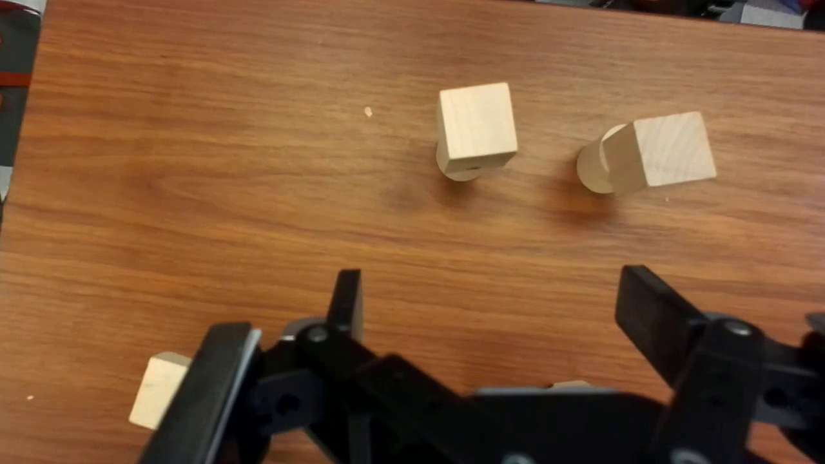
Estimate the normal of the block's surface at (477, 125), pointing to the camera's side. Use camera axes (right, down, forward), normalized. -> (0.03, -0.04, -1.00)
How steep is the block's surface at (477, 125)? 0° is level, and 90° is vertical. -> 2°.
